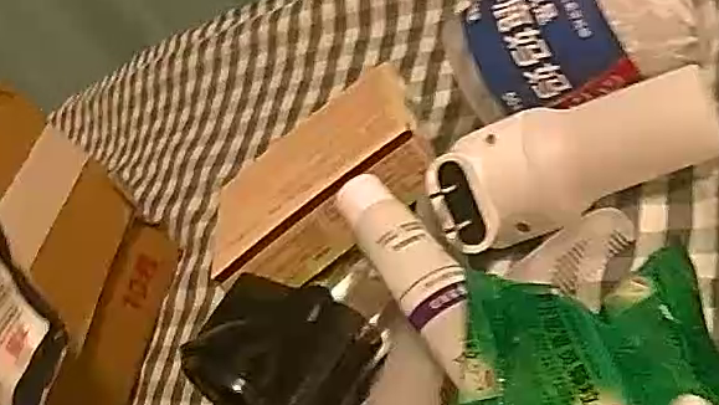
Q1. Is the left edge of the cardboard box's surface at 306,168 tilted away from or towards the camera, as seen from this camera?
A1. Away.

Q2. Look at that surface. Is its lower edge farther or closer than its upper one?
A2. Closer.

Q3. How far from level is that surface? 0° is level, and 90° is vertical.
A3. 6 degrees.

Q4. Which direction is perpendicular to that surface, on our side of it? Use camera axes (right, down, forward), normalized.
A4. (-0.60, -0.64, -0.49)

